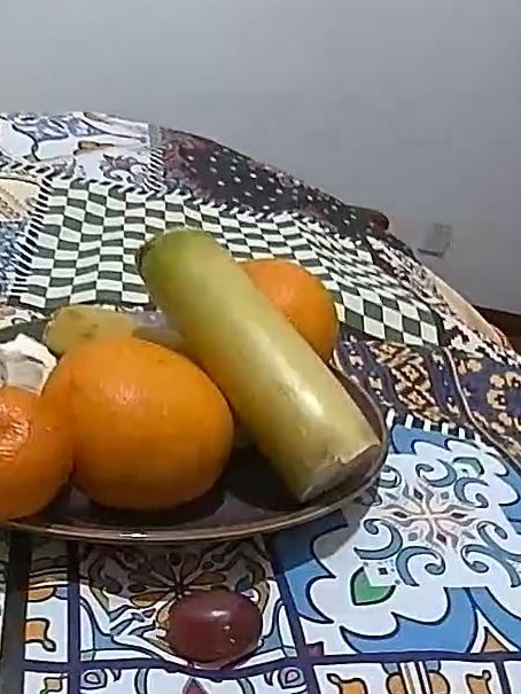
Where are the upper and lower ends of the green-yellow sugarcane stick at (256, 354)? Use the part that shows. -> (161, 232) and (343, 482)
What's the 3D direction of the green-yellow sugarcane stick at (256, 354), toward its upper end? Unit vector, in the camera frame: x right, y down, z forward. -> (-0.50, -0.71, 0.48)
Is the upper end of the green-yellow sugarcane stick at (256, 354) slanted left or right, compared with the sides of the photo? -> left
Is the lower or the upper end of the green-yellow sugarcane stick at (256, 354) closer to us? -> the lower end
